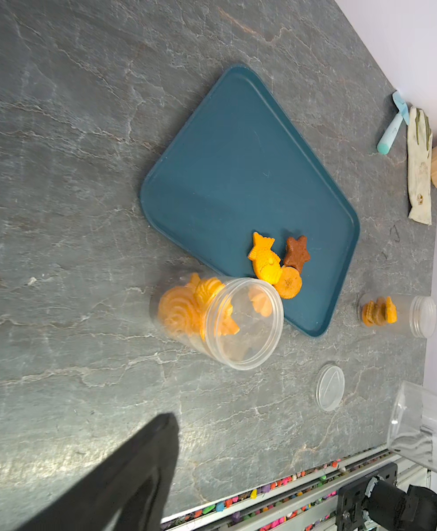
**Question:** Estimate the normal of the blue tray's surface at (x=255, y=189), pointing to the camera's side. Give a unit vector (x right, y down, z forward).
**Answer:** [0.49, 0.00, -0.87]

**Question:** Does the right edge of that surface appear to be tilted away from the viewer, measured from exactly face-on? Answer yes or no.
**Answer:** yes

